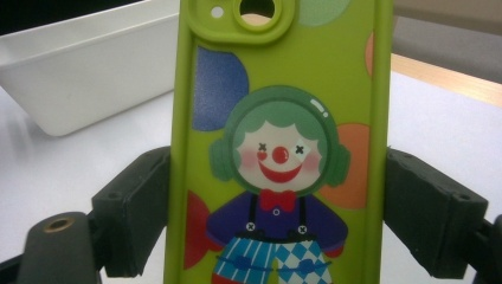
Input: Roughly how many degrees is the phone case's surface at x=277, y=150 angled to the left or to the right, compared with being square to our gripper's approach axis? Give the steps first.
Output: Normal (right, down, forward): (-0.03, 0.02, -1.00)
Fingers: (-0.01, -0.31, 0.95)
Result: To the left by 2 degrees
